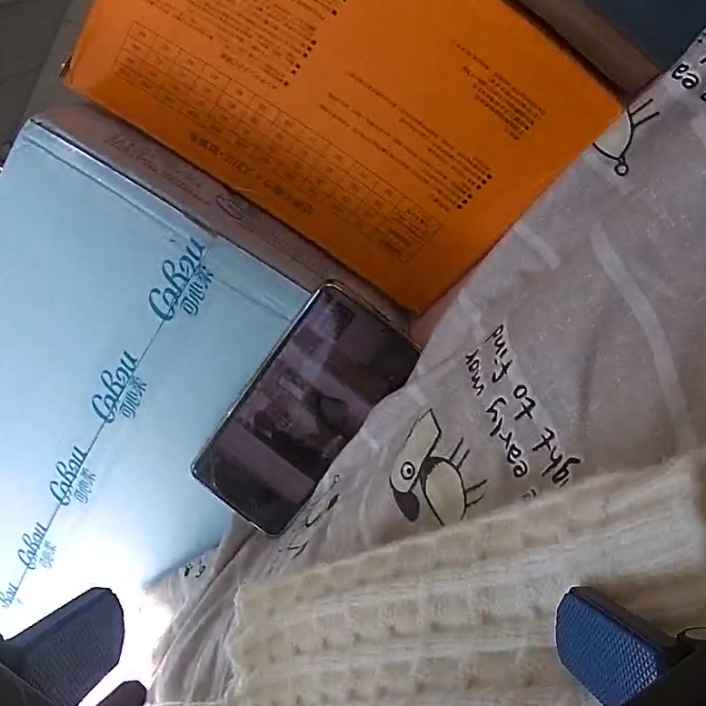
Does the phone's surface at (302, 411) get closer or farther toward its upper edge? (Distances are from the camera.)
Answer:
closer
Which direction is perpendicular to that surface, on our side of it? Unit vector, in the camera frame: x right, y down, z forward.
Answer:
[-0.20, 0.23, -0.95]
